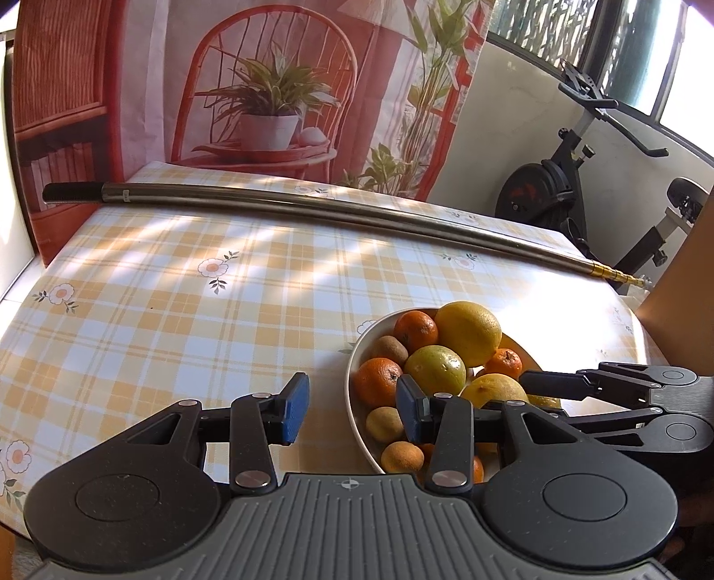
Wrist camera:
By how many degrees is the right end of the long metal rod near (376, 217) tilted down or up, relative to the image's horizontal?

down by 10 deg

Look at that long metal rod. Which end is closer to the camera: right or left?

left

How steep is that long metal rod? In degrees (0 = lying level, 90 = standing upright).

0 deg

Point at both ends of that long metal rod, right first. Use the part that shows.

(644, 286) and (100, 191)

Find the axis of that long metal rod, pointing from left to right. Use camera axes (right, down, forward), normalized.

(0.97, 0.11, 0.23)

